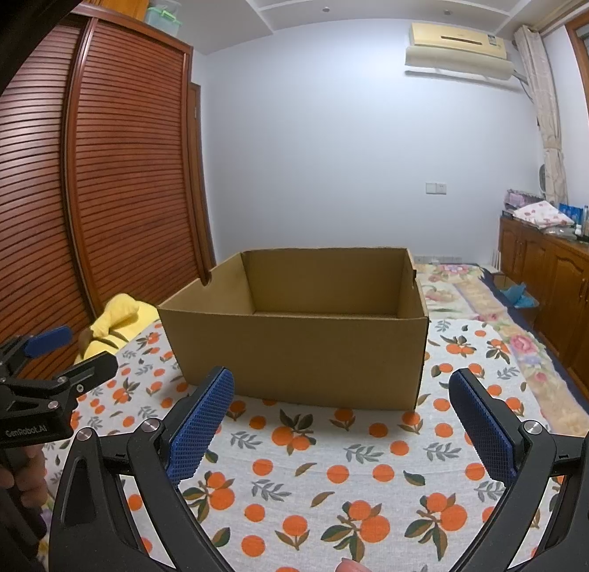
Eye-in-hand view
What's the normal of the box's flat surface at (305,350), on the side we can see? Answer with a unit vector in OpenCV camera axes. [-0.29, 0.43, -0.86]
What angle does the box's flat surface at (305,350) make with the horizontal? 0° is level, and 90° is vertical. 87 degrees.
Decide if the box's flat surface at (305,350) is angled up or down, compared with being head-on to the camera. Down.
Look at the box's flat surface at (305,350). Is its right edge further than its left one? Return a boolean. False
